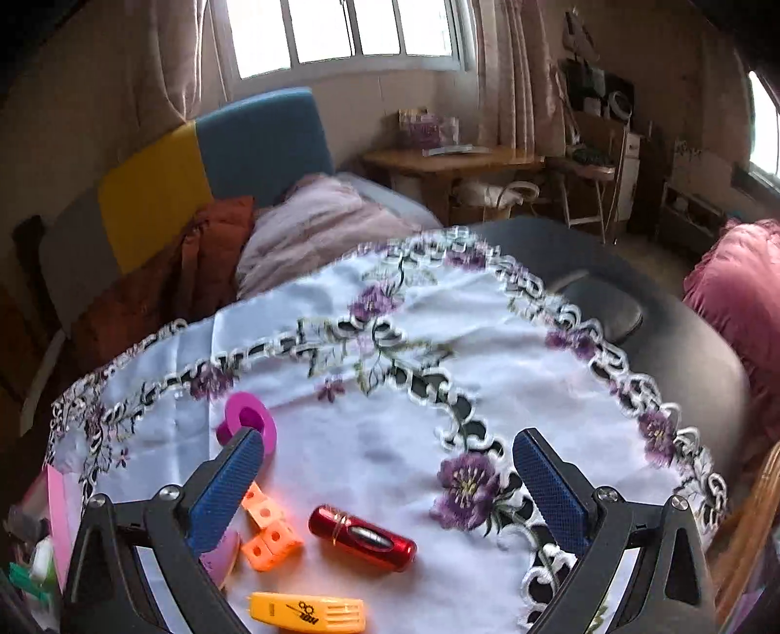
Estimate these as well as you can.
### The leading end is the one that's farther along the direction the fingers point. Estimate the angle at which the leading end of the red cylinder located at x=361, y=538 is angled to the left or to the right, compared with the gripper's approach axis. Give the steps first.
Ends: left x=312, y=512; right x=412, y=561
Axis, right to left (right, down, forward): [-0.89, -0.23, 0.39]
Fingers: [-0.01, -0.18, 0.98]
Result: 64° left

